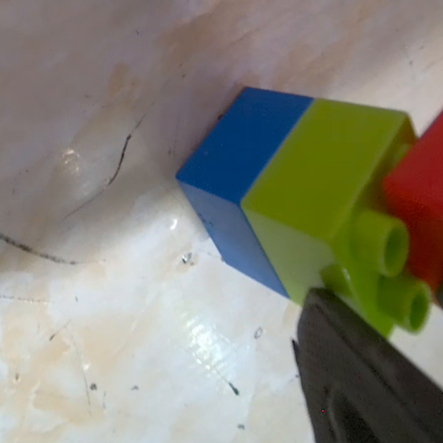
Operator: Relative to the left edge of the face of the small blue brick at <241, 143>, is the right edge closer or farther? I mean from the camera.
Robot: closer
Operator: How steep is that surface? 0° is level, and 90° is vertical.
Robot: 89°
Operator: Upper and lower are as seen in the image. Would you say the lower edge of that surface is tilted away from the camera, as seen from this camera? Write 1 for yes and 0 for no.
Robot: 0
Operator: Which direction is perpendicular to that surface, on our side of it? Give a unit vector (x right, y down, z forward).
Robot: x=-0.45, y=-0.54, z=-0.71
